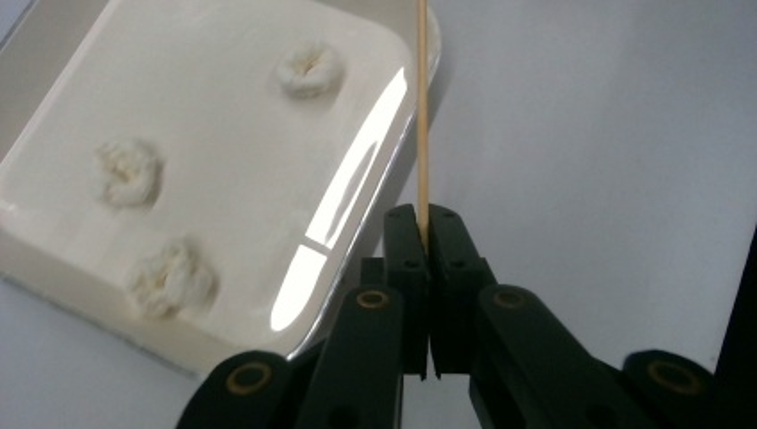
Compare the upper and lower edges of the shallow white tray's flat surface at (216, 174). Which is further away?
the upper edge
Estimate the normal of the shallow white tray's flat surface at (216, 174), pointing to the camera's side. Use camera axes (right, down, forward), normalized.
[-0.04, -0.21, -0.98]
